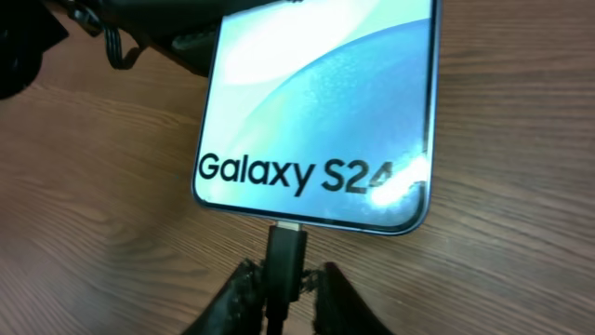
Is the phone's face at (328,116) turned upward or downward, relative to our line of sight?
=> Up
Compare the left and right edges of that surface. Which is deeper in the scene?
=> Left
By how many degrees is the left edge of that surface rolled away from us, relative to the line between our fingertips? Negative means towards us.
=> 23
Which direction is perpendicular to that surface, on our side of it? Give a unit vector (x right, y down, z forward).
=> (-0.39, -0.17, -0.90)
